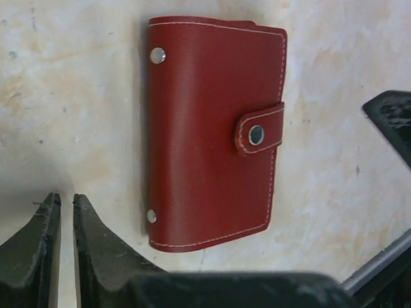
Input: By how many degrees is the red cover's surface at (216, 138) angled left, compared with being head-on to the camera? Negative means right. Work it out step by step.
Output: Normal (right, down, forward): [0.71, 0.15, -0.69]
Result: -47
